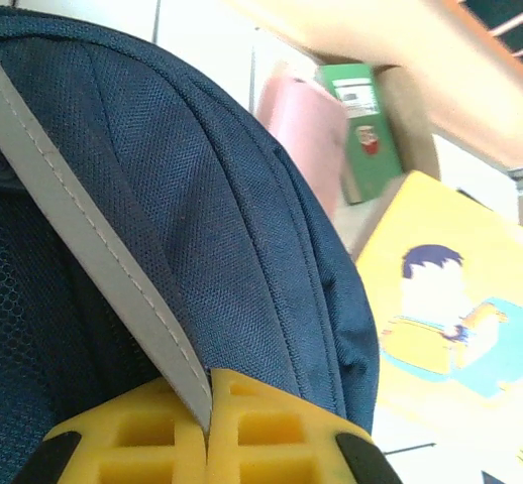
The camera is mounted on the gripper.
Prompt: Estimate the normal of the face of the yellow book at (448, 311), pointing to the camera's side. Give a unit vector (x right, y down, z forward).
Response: x=0.07, y=0.03, z=-1.00

